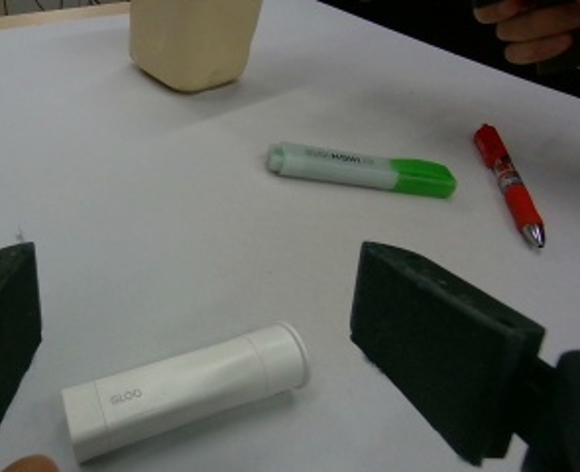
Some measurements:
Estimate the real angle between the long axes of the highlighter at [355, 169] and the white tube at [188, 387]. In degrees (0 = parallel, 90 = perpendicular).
26 deg
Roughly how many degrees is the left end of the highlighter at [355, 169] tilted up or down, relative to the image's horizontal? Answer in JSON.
{"direction": "up", "degrees": 8}
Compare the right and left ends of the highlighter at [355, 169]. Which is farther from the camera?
right
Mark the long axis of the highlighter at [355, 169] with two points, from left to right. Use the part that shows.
[267, 157] and [456, 183]
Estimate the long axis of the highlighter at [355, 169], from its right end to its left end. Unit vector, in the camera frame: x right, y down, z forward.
(-0.95, -0.13, -0.30)
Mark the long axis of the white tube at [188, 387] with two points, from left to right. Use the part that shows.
[69, 429] and [303, 346]
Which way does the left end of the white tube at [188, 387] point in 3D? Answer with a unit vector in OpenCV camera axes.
(-0.81, 0.22, -0.54)
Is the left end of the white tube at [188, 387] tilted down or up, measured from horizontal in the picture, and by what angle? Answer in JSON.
{"direction": "down", "degrees": 20}
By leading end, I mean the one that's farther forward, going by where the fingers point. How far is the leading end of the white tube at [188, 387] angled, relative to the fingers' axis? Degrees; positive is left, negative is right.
-69
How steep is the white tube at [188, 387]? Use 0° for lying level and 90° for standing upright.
3 deg
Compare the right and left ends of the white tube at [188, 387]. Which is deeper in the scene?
right
